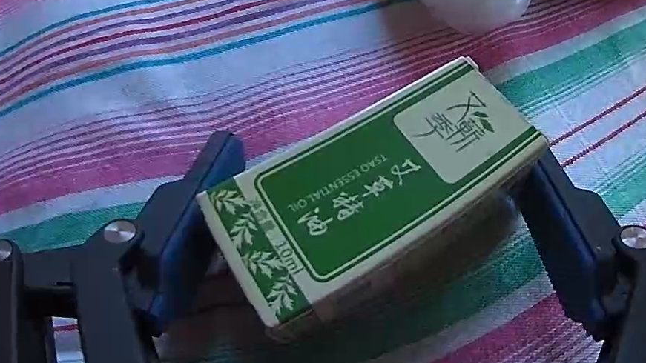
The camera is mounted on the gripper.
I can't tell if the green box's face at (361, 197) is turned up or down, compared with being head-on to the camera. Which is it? up
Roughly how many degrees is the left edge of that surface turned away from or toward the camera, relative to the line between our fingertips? toward the camera by 1°
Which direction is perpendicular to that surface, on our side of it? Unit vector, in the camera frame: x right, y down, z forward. x=-0.06, y=-0.48, z=-0.88
